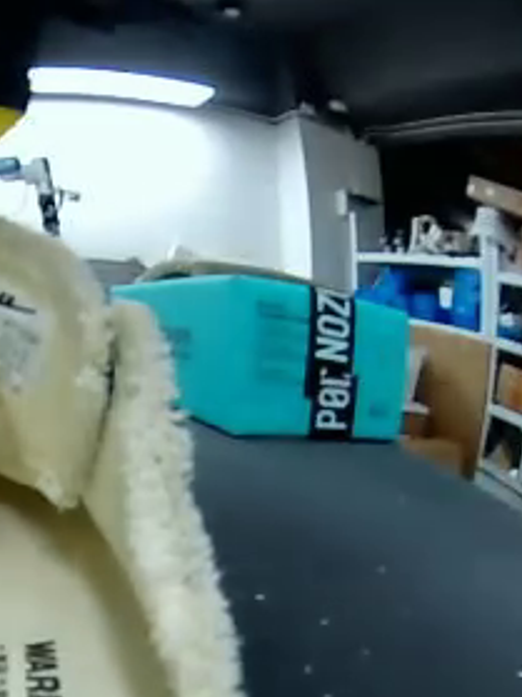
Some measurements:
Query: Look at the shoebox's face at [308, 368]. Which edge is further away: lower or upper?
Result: lower
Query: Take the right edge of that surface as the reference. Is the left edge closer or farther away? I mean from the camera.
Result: closer
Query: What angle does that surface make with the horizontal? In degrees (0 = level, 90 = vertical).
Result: 90°
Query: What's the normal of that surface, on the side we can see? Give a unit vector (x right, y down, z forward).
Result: (0.54, 0.09, -0.84)
